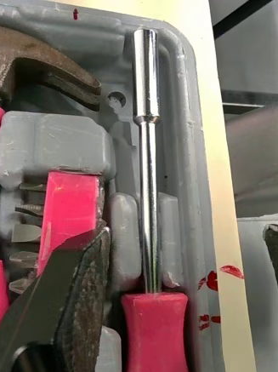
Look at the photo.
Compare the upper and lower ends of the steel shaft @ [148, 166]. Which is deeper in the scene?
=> upper
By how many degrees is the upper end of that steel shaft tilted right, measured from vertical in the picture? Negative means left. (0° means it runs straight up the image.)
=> -2
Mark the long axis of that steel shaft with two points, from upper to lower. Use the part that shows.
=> [143, 29] and [152, 293]
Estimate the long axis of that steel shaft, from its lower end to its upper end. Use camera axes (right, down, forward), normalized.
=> (-0.02, -0.97, 0.24)
